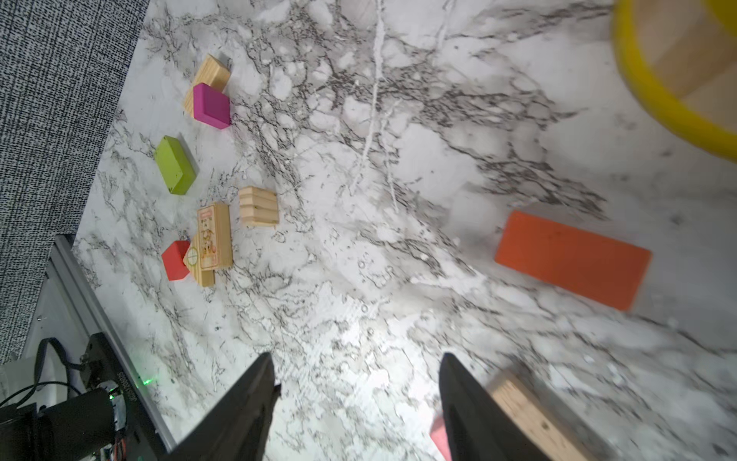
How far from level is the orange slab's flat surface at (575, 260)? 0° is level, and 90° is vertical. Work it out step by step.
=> Normal (right, down, forward): x=-0.38, y=-0.03, z=-0.93
Up: x=-0.39, y=-0.02, z=-0.92
Result: 1°
